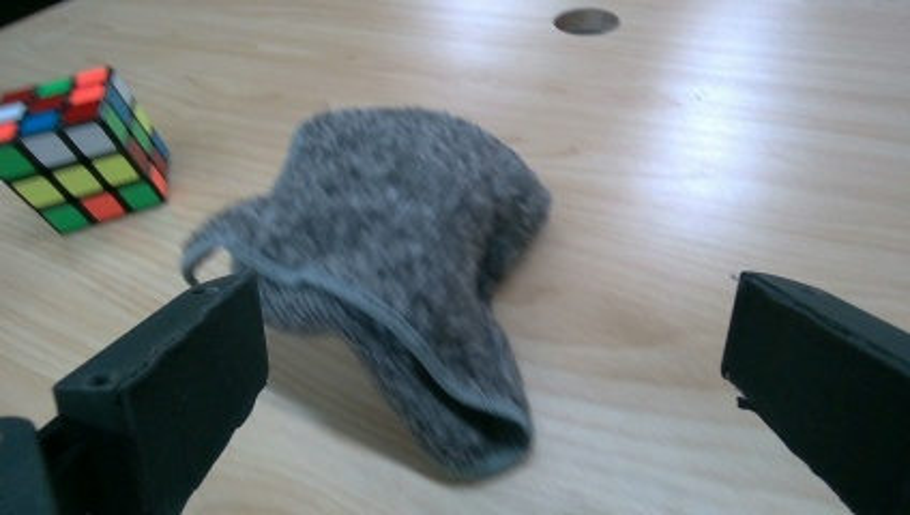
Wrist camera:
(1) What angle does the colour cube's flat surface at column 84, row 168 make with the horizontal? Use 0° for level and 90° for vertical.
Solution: 88 degrees
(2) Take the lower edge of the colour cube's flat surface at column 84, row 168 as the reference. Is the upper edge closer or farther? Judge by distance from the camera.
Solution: Closer
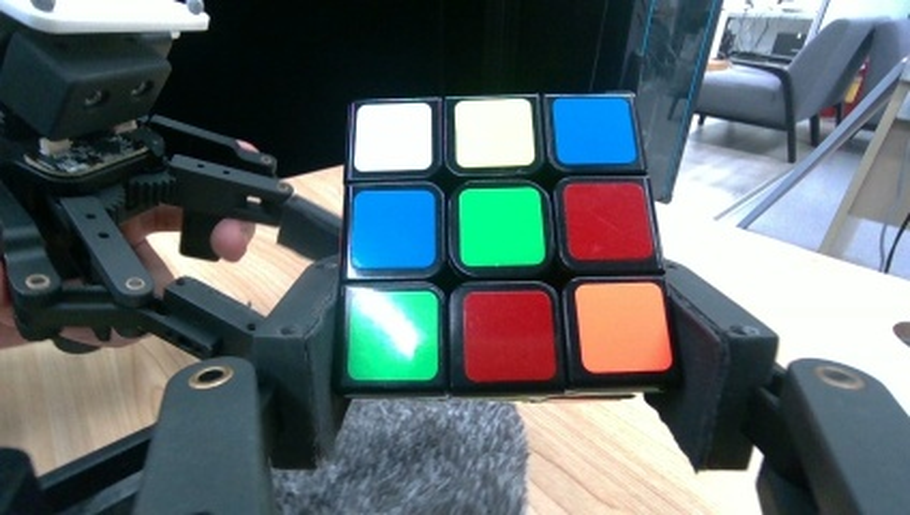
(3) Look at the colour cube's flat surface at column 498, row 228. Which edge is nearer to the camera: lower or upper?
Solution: The lower edge
